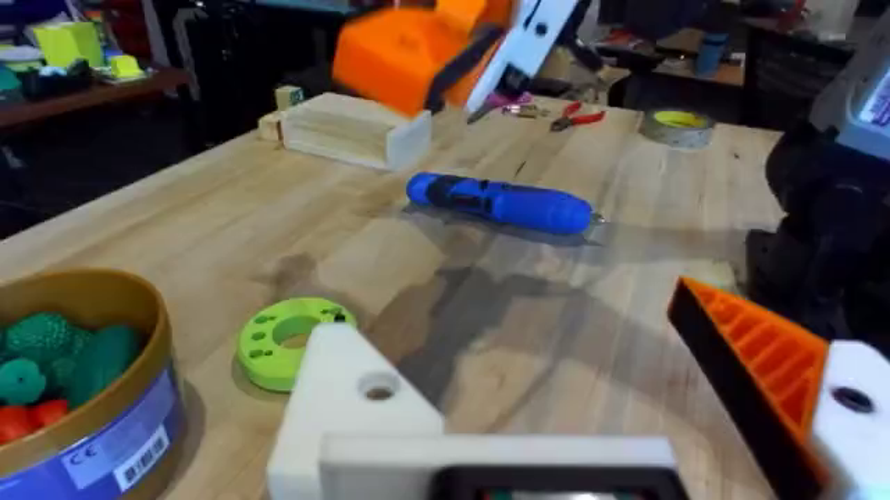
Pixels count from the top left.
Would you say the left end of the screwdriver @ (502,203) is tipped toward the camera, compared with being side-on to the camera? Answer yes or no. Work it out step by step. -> Ends: left (407,184); right (601,222)
Axis, right to left (right, down, forward): [-0.91, -0.22, 0.35]
Result: no
